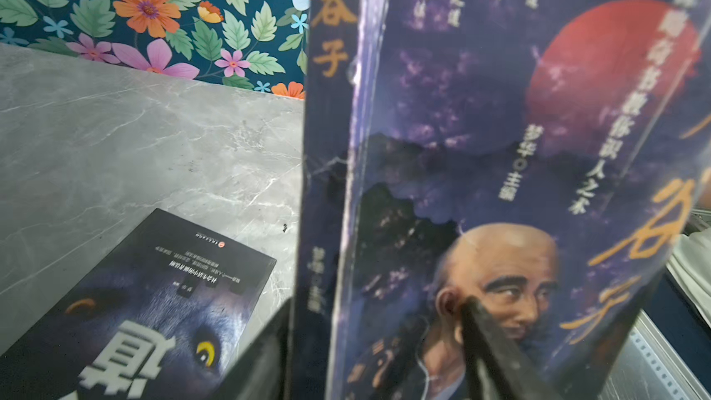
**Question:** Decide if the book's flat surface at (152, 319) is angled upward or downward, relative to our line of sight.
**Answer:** Up

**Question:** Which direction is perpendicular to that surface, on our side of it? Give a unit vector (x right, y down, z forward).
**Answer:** [0.39, -0.59, -0.71]

